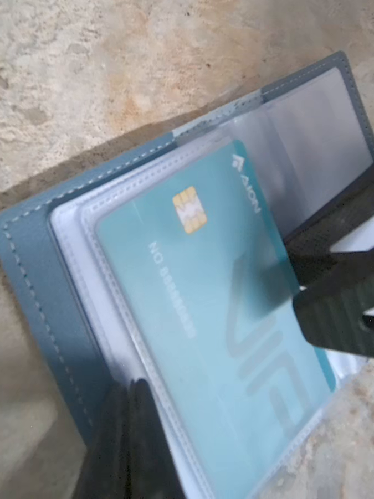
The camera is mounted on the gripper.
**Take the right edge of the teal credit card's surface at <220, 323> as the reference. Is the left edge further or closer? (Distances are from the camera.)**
Closer

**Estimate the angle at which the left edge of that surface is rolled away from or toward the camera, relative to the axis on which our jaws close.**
Toward by 25 deg

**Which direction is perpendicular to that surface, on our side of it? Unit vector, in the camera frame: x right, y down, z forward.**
[0.57, 0.02, -0.82]

